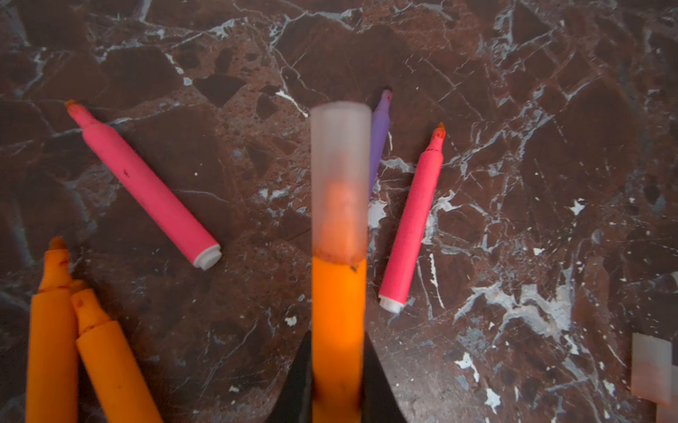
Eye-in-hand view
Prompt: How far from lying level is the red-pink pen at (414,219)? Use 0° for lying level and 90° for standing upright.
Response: 0 deg

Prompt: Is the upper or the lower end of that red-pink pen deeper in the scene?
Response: Upper

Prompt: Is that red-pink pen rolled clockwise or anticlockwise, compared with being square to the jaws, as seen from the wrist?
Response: Clockwise

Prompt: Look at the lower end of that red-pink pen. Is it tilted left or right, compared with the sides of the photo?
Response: Left

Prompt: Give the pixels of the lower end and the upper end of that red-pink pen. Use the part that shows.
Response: (388,310) and (441,123)

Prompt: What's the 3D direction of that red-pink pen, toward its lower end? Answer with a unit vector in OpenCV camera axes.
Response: x=-0.35, y=0.90, z=-0.24

